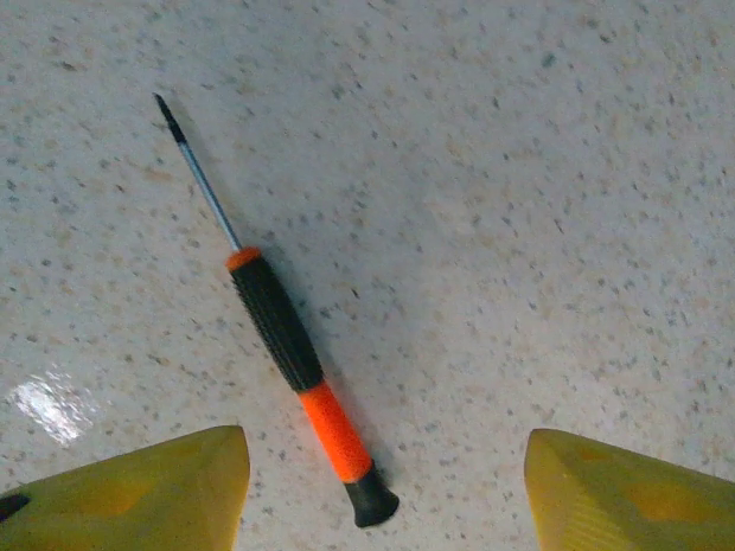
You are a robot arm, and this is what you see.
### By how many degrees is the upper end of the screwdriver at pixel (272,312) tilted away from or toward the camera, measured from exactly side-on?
Away from the camera by 1°

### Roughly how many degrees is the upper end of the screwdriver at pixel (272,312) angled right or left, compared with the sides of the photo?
Left by 28°

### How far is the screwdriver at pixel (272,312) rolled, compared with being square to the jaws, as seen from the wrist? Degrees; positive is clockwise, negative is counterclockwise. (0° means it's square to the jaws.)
-30

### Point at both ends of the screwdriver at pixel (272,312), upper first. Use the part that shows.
(157,93) and (383,521)

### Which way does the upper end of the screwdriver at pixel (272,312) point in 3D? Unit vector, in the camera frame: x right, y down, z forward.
(-0.46, -0.89, -0.01)

